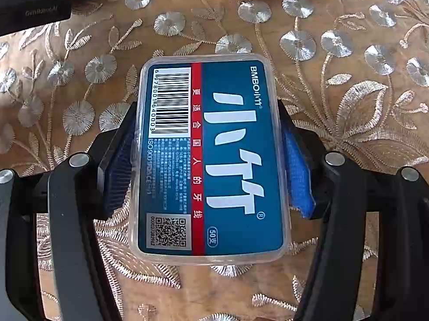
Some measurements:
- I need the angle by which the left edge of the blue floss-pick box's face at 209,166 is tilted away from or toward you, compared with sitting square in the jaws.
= Away by 3°
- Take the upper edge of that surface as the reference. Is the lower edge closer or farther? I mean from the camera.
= Closer
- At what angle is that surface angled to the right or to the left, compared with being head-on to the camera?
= Left by 2°
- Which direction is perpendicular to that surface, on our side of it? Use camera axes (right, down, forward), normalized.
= (-0.02, -0.22, -0.98)
